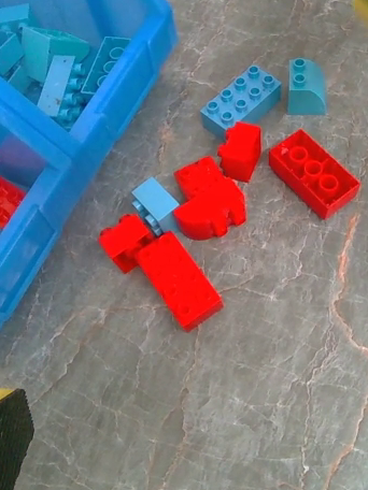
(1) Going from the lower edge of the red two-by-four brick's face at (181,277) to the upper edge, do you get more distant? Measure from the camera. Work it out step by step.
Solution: Normal (right, down, forward): [-0.13, -0.38, -0.92]
Result: yep
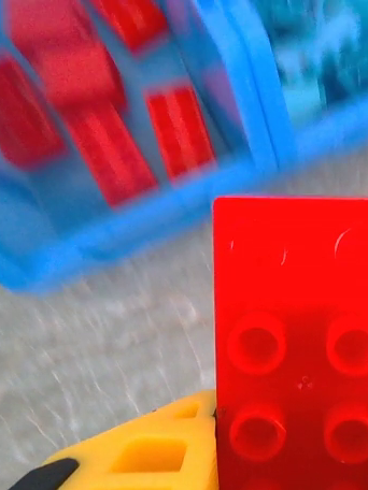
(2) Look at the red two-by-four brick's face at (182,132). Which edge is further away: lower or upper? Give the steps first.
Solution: Normal (right, down, forward): [-0.22, -0.15, -0.96]
Result: the upper edge
